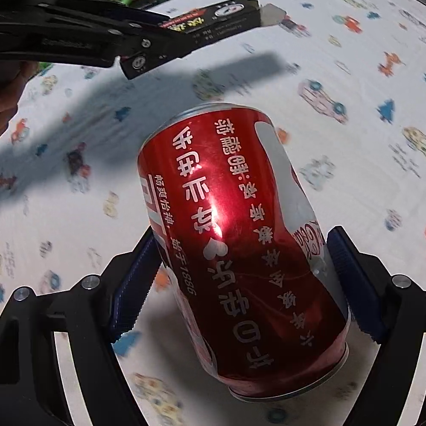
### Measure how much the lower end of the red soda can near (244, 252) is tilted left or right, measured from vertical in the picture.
19° right

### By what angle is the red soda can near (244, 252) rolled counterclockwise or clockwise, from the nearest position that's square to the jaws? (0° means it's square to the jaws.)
22° counterclockwise

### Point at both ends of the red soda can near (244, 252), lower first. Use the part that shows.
(296, 393) and (198, 106)

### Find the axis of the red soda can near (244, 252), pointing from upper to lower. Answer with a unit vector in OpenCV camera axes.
[0.29, 0.94, -0.15]

